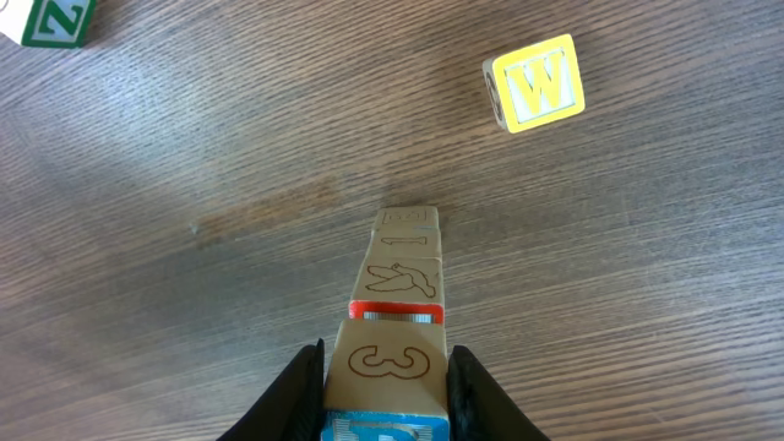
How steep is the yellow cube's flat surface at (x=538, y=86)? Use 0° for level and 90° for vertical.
0°
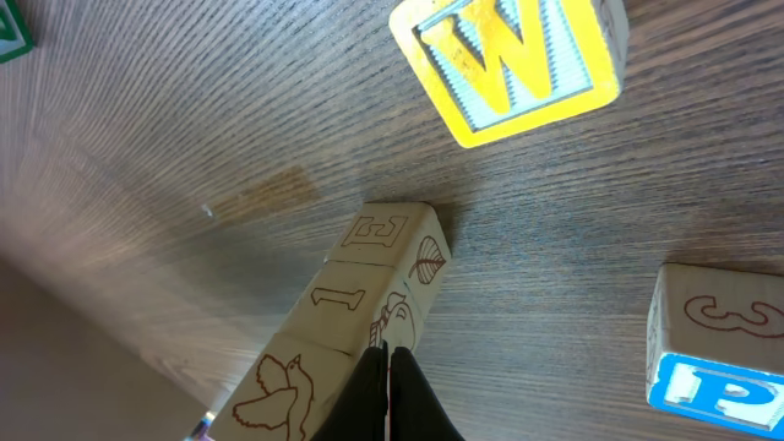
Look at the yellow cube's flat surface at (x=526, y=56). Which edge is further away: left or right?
The left edge
